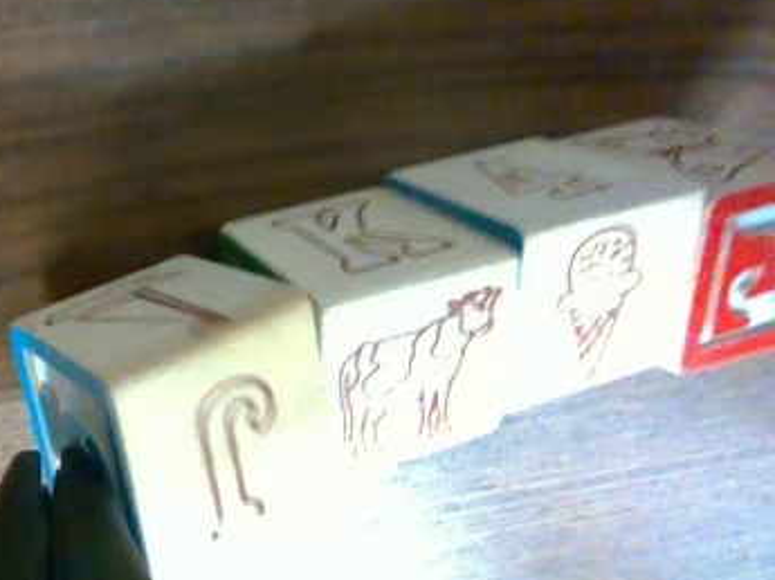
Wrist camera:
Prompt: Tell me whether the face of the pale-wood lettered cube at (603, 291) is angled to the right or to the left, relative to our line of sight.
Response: to the right

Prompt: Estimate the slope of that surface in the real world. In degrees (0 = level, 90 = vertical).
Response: 1 degree

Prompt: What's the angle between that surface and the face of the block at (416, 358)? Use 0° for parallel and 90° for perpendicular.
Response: 2 degrees

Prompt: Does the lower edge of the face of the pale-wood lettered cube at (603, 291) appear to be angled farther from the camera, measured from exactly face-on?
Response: yes

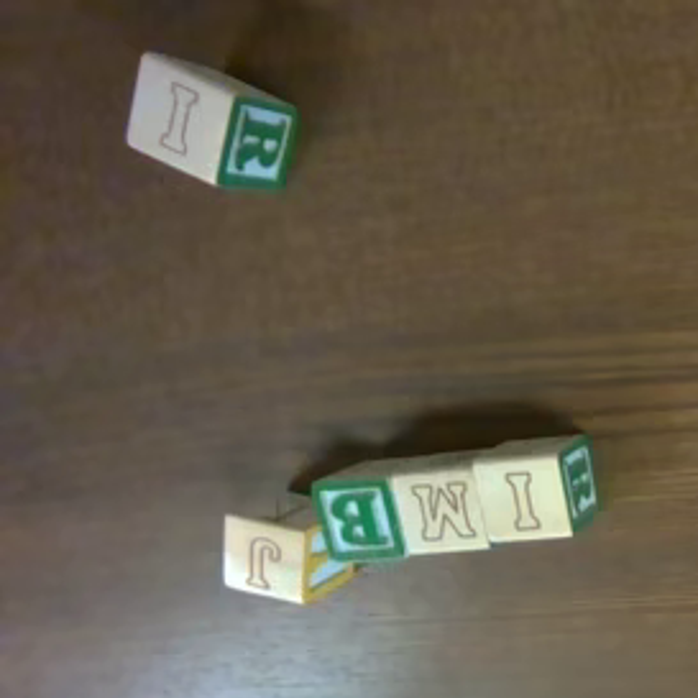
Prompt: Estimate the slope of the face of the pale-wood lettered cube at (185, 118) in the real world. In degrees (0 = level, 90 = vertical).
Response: 1 degree

